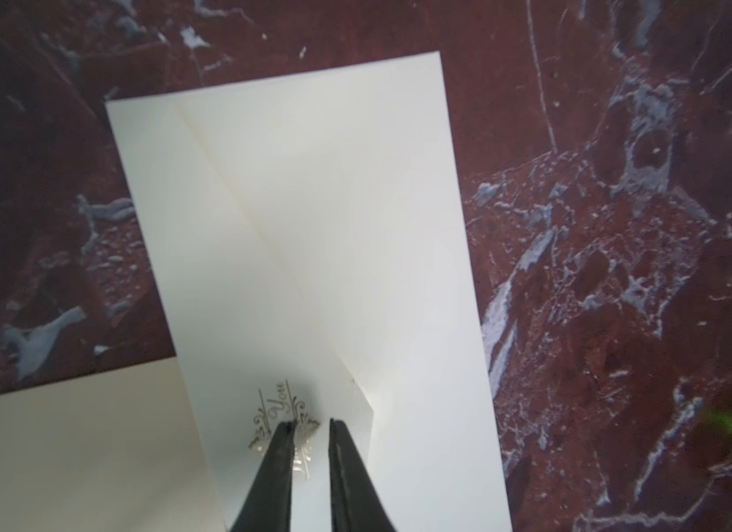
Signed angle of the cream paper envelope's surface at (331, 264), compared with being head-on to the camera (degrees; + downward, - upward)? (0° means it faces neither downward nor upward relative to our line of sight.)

5

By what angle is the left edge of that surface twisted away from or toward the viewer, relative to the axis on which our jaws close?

11 degrees toward

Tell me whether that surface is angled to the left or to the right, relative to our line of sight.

Right

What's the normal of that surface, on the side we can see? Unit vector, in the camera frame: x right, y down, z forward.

x=0.36, y=0.08, z=-0.93

